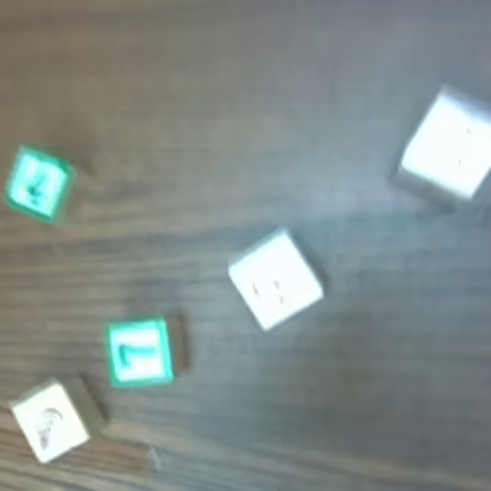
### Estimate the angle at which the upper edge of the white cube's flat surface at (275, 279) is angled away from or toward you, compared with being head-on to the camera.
2° away from me

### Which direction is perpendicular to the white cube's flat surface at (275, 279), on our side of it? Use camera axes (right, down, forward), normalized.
(-0.14, -0.08, -0.99)

